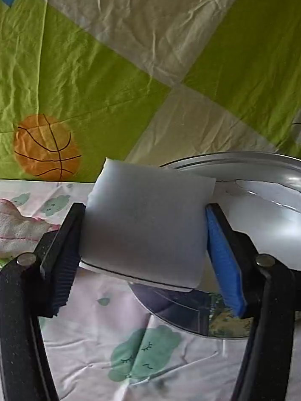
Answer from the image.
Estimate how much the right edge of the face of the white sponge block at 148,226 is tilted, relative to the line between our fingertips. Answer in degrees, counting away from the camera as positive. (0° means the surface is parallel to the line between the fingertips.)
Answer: -1
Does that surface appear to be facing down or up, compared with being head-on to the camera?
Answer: up
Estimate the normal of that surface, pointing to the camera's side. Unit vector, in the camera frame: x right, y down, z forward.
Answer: x=0.01, y=-0.46, z=-0.89
